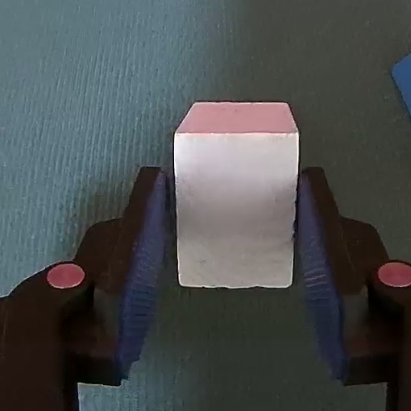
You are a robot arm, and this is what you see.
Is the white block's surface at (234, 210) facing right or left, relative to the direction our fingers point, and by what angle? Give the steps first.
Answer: Normal (right, down, forward): (-0.11, 0.32, -0.94)
Fingers: (0.04, -0.55, 0.84)
Result: 4 deg left
